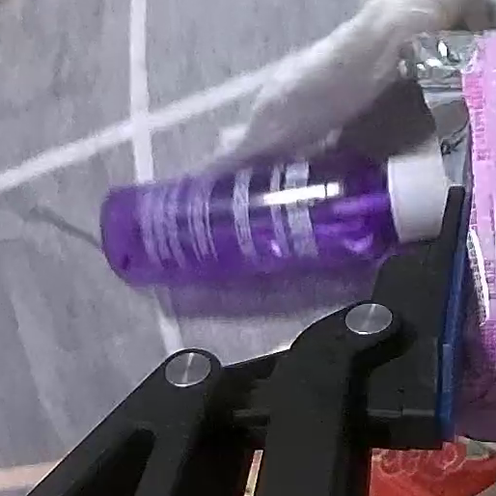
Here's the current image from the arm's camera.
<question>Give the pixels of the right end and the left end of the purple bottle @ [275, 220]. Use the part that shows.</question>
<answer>[449, 193] and [101, 238]</answer>
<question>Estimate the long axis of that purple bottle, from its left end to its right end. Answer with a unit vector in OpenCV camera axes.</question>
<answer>[0.94, -0.13, -0.32]</answer>
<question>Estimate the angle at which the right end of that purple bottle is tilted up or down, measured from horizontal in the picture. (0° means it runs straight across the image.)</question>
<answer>7 degrees up</answer>
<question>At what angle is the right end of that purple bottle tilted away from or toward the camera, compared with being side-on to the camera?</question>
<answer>17 degrees toward the camera</answer>
